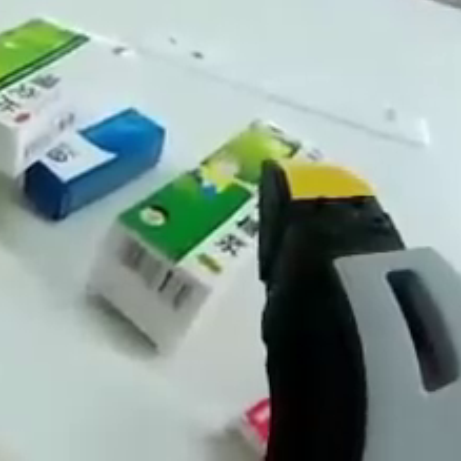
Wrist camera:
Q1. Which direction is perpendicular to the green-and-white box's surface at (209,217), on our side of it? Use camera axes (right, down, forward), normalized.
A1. (0.32, -0.65, -0.69)

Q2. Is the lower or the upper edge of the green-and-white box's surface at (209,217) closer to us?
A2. the lower edge

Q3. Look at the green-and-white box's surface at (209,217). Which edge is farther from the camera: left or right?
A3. the right edge

